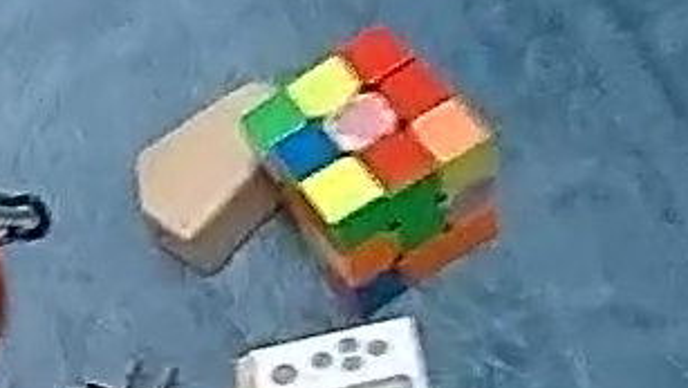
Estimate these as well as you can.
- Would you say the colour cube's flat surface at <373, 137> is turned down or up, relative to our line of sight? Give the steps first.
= Normal (right, down, forward): [-0.17, -0.53, -0.83]
Result: up
